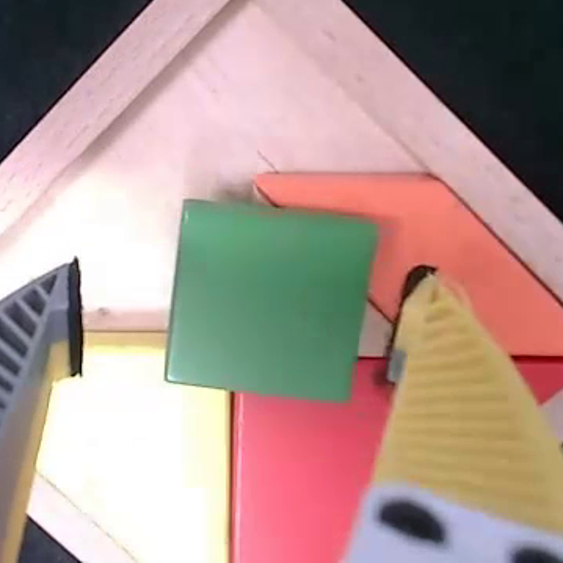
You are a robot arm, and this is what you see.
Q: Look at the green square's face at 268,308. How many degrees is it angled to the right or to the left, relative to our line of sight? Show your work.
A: Normal (right, down, forward): (0.13, 0.31, -0.94)
Result: 7 degrees to the right
